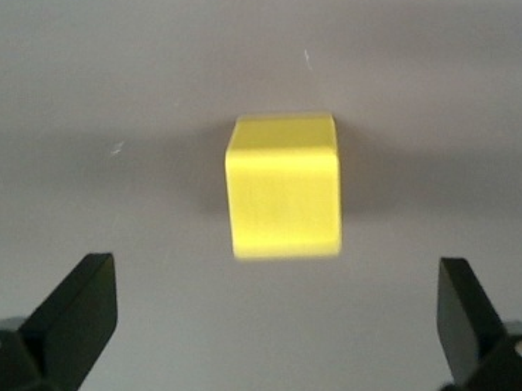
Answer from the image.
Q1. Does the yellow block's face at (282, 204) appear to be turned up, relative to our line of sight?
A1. No

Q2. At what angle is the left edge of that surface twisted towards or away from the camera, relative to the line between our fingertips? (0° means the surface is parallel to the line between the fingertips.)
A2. Towards by 1°

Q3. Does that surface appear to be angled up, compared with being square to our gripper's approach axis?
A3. No

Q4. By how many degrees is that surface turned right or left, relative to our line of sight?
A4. Left by 2°

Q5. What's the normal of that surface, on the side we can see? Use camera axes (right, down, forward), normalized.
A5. [-0.07, 0.46, -0.89]

